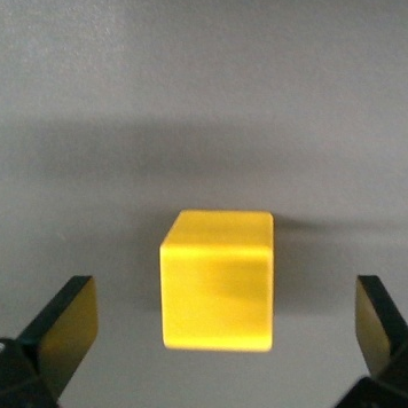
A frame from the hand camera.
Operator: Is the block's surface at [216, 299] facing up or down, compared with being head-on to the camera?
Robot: down
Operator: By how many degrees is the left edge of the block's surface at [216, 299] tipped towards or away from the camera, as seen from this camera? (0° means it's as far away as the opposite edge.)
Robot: away by 5 deg
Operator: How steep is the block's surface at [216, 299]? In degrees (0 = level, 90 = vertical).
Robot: 1 deg
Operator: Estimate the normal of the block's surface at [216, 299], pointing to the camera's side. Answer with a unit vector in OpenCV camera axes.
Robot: x=-0.11, y=0.29, z=-0.95
